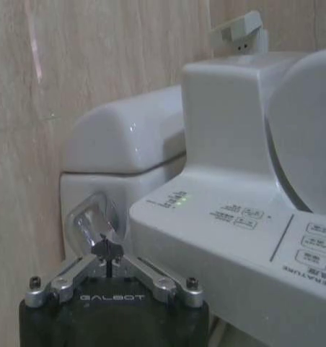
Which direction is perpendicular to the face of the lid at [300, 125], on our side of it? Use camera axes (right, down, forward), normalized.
(-0.49, 0.22, -0.84)

